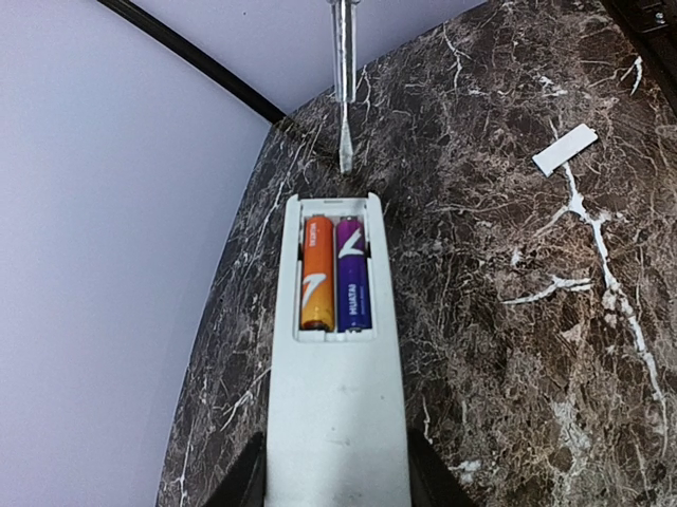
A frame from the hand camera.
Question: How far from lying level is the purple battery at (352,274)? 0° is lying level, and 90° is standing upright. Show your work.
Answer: Ends: lower (355,330); upper (348,217)
Axis, upper to lower (right, down, forward): x=0.02, y=0.77, z=-0.64
Up: x=-0.67, y=-0.43, z=-0.60
Result: 2°

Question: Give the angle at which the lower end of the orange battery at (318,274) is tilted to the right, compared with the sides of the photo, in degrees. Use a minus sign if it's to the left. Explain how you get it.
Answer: Ends: lower (318,331); upper (318,217)
Result: 0

